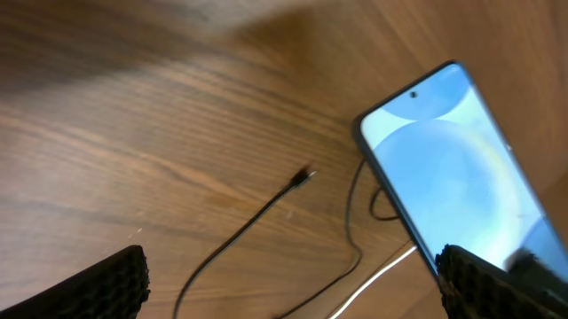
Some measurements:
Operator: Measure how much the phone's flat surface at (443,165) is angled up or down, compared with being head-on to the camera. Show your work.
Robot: Normal (right, down, forward): x=0.16, y=-0.01, z=-0.99
Result: 0°
